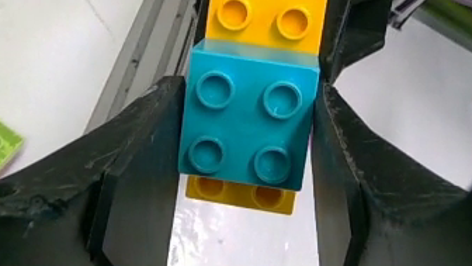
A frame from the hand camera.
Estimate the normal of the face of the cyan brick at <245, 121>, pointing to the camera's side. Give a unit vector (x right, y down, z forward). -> (-0.08, 0.33, -0.94)
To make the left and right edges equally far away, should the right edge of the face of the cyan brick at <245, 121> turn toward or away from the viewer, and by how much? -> turn it 4 degrees away from the viewer
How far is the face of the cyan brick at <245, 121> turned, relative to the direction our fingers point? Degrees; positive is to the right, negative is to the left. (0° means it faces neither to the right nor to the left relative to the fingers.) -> -1
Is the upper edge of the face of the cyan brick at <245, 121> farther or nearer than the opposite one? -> nearer
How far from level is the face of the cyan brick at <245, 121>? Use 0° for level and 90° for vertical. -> 59 degrees
